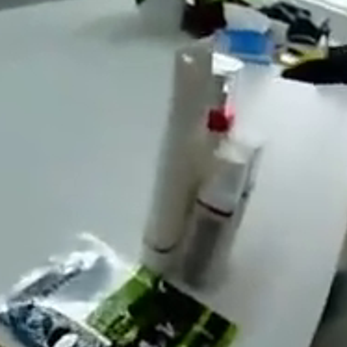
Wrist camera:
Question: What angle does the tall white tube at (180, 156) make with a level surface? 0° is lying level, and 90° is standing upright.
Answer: 89°.

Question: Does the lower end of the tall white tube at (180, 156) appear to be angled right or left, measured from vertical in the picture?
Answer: Left.

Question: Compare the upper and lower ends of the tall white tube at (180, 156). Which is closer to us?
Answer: Upper.

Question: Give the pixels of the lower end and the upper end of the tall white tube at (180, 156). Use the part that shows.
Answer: (152, 271) and (198, 41)

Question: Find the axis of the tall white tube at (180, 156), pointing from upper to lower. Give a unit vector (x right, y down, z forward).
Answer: x=-0.19, y=0.83, z=0.52

